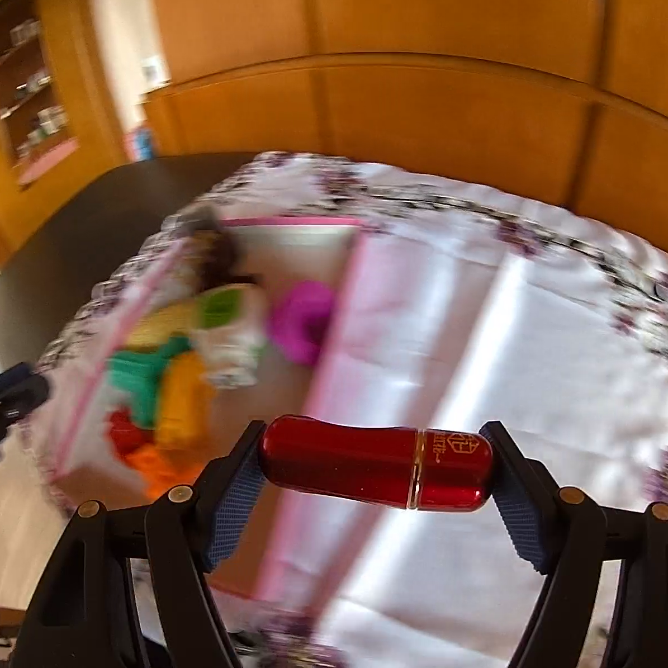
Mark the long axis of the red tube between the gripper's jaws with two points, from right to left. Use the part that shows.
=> [490, 476] and [259, 446]
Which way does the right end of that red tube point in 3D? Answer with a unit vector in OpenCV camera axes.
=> x=0.97, y=0.10, z=-0.22
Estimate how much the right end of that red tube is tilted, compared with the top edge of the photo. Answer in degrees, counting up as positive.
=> -7
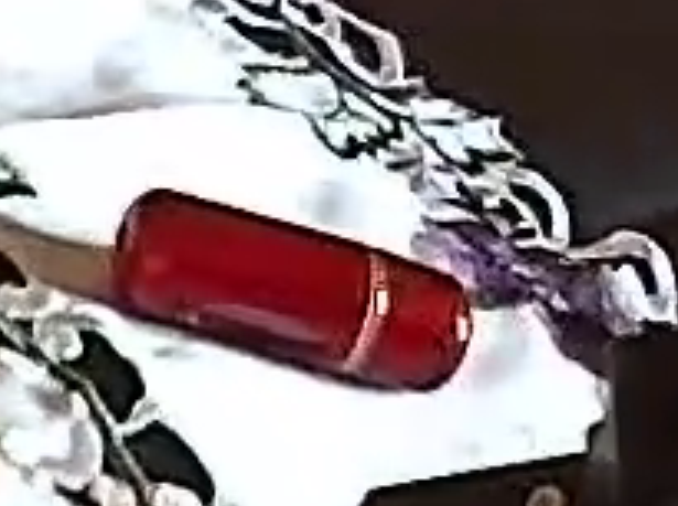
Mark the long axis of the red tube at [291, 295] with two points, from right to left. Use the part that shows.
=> [465, 351] and [114, 242]
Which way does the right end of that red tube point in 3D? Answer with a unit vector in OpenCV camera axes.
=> x=0.93, y=0.26, z=0.27
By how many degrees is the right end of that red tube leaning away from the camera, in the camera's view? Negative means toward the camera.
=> 14
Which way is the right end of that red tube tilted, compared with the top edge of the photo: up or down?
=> down
